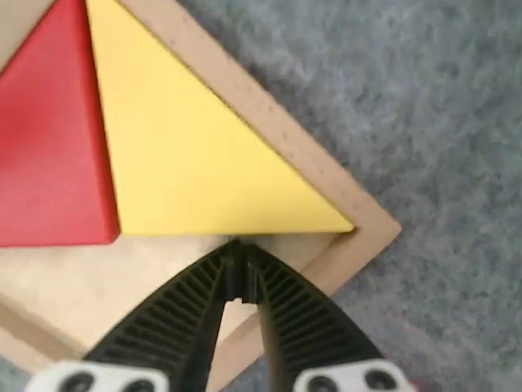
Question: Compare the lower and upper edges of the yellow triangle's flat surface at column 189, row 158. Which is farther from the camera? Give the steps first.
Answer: Normal (right, down, forward): x=0.03, y=0.33, z=-0.94
Result: Lower

